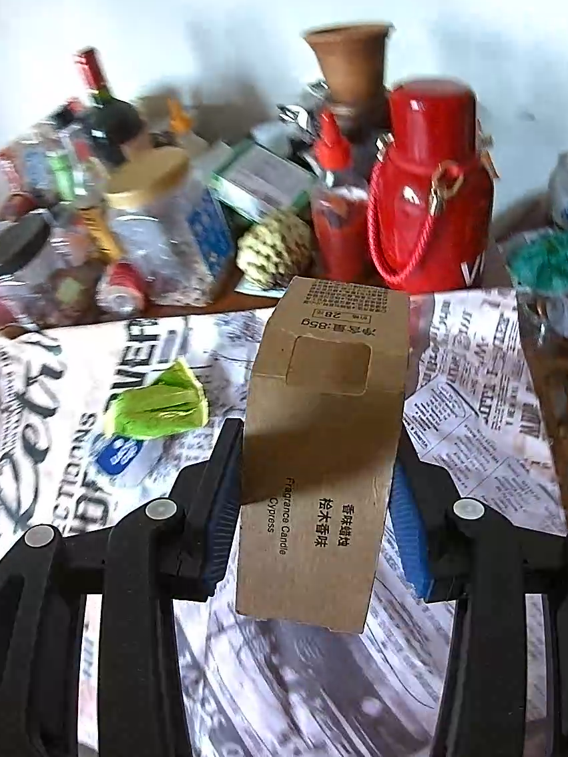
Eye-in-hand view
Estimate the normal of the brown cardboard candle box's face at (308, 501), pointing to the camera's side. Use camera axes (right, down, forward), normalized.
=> (-0.17, 0.16, -0.97)
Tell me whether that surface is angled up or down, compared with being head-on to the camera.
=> down
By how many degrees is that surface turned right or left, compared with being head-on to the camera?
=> 7° left
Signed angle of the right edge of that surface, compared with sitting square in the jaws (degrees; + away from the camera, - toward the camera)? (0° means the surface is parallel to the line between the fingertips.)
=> -7
